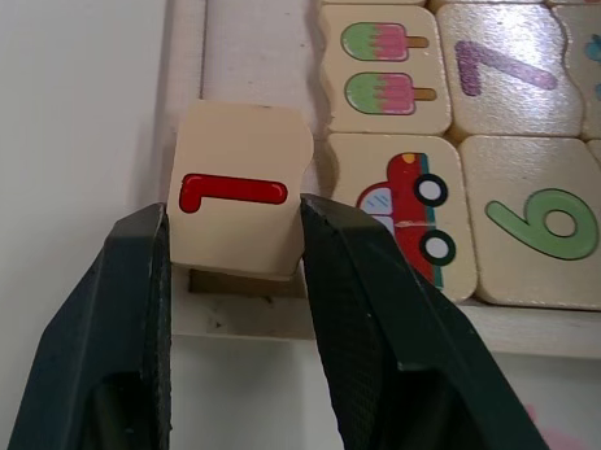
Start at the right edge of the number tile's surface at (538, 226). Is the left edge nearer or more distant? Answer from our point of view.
nearer

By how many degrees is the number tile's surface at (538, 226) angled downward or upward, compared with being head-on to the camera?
18 degrees upward

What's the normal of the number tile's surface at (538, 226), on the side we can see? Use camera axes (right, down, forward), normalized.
[0.13, -0.26, -0.96]

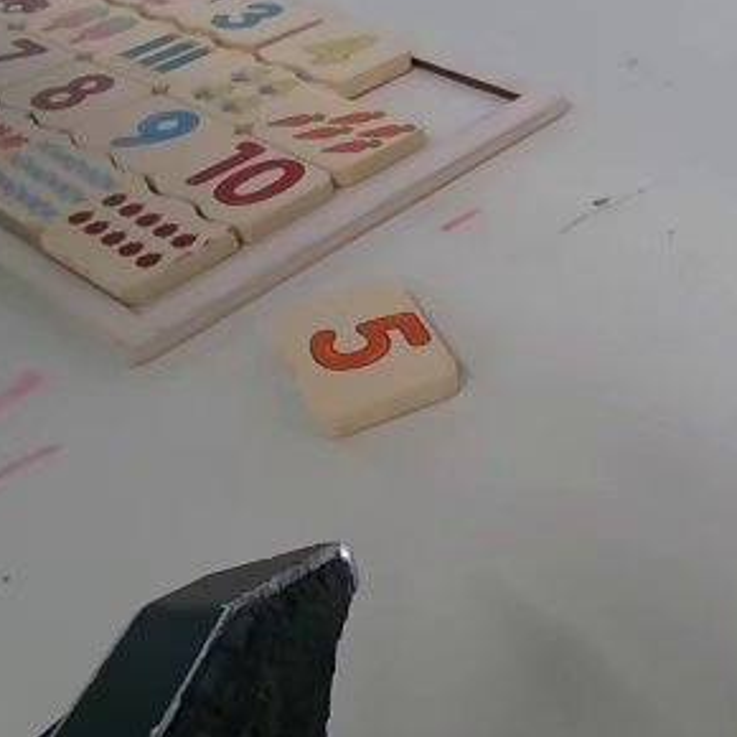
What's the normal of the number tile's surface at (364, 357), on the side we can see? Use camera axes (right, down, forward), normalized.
[-0.22, -0.75, -0.63]

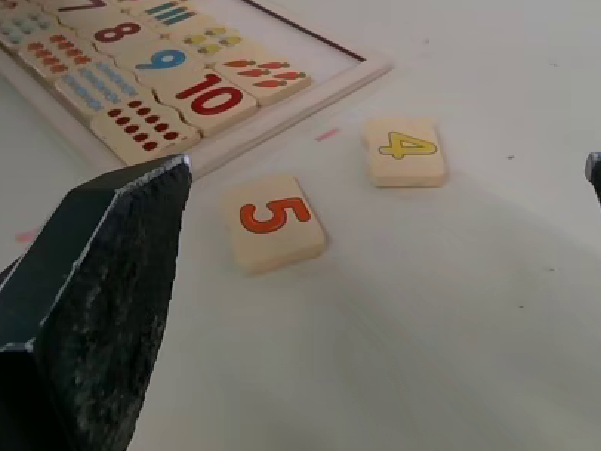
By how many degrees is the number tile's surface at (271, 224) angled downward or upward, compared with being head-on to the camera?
44 degrees upward

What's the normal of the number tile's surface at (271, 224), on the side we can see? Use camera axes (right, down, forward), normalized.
[-0.07, -0.69, -0.72]

